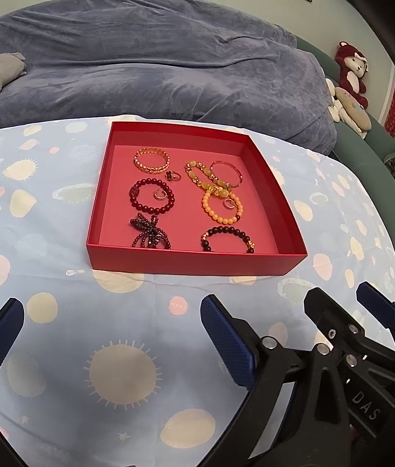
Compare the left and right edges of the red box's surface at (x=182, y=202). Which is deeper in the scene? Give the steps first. Normal (right, down, forward): (0.26, -0.57, -0.78)
Result: The right edge.
